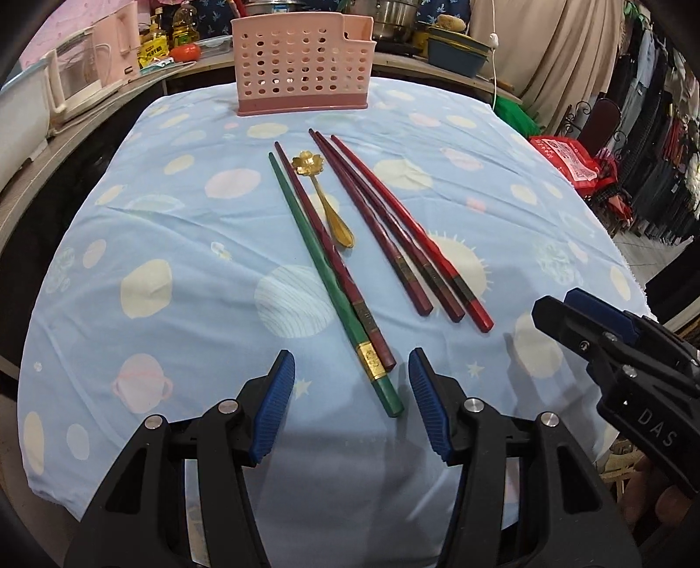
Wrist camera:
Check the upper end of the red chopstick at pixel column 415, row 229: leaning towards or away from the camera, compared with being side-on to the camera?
away from the camera
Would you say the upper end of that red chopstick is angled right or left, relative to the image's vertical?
left
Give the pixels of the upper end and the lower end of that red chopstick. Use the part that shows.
column 331, row 135 and column 489, row 330
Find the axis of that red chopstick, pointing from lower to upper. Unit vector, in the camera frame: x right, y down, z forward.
[-0.43, -0.77, 0.47]
